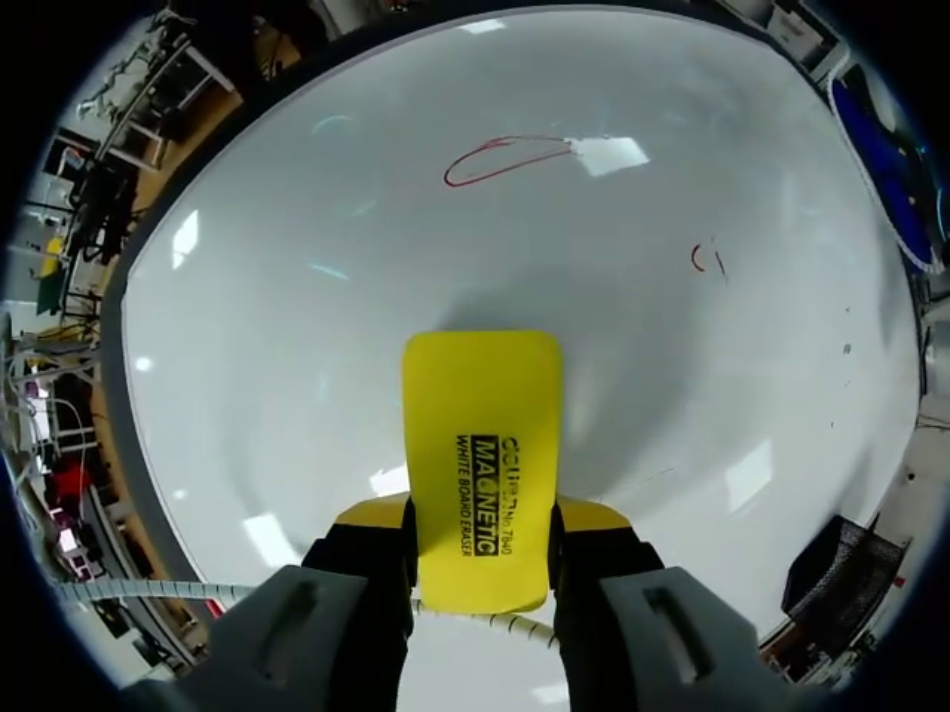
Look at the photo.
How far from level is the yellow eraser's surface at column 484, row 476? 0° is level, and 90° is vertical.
7°.
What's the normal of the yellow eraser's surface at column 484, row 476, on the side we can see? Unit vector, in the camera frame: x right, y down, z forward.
x=-0.01, y=-0.06, z=-1.00
